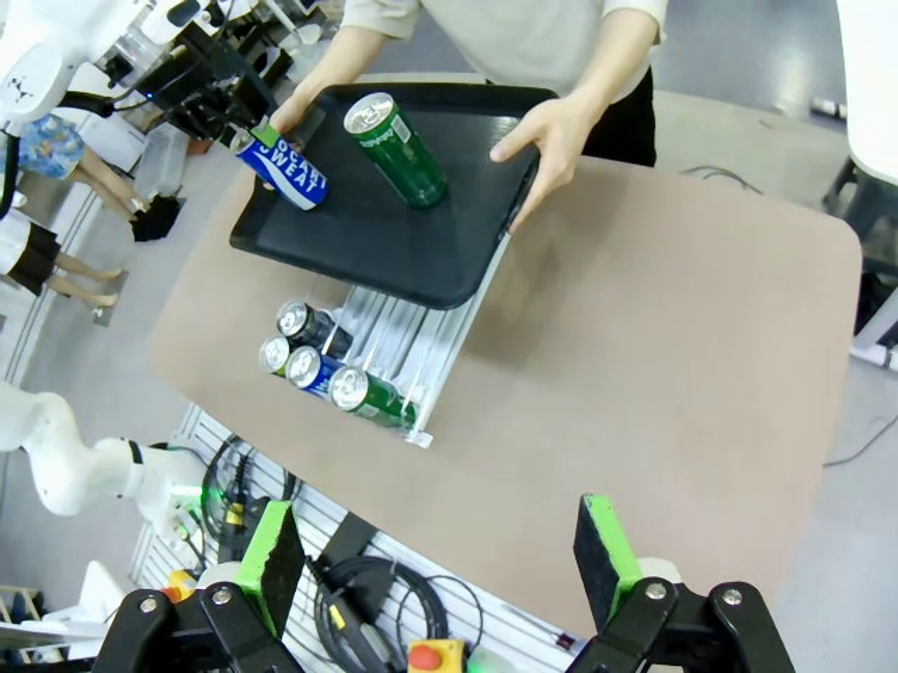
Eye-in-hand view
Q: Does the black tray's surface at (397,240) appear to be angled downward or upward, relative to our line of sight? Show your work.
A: Normal (right, down, forward): [-0.39, -0.32, -0.86]
Result: upward
